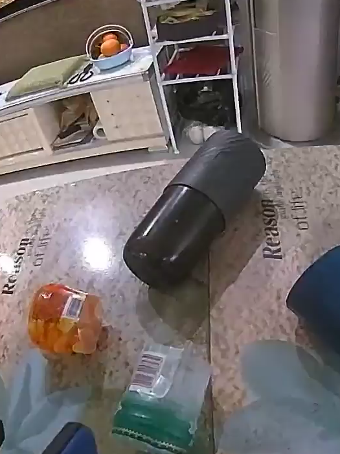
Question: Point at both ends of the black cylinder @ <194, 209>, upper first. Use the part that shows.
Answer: <245, 135> and <147, 285>

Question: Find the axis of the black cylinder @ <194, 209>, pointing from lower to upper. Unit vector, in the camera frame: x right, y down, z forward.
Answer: x=0.51, y=-0.78, z=0.36

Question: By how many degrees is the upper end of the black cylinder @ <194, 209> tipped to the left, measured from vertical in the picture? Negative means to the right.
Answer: -33

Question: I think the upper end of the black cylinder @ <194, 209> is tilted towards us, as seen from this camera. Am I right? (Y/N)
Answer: N

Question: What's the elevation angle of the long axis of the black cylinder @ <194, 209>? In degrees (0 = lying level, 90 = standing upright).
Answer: 9 deg

